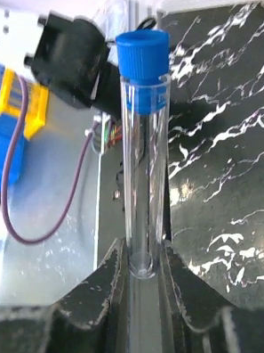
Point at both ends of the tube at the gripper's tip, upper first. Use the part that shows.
<143, 30> and <146, 278>
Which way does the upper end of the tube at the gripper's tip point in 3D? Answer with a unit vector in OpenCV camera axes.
(-0.03, -0.81, -0.58)
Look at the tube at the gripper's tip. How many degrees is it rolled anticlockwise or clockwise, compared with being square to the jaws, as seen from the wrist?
0 degrees
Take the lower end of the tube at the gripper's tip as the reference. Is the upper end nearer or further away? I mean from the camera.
Nearer
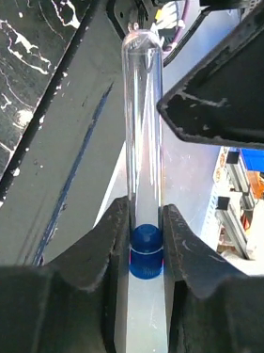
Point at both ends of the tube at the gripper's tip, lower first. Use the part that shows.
<147, 278> and <141, 30>
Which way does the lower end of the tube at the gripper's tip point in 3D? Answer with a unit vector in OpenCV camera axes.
(0.04, 0.92, 0.39)
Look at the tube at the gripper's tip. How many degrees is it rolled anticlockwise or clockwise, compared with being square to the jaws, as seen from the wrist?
Anticlockwise by 2 degrees
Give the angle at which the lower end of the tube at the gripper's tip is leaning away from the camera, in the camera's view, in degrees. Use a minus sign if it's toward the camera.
22
